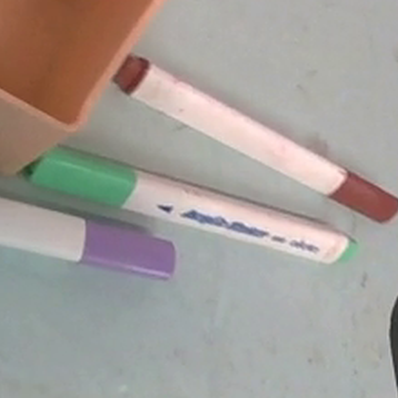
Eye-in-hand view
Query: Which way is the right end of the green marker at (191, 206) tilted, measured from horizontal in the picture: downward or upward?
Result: down
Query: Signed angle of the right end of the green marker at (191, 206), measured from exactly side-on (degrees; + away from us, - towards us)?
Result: 33
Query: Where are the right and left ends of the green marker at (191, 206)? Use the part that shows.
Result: (355, 253) and (28, 159)
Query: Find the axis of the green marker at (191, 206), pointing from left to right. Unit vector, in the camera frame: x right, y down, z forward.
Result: x=0.82, y=0.24, z=0.52
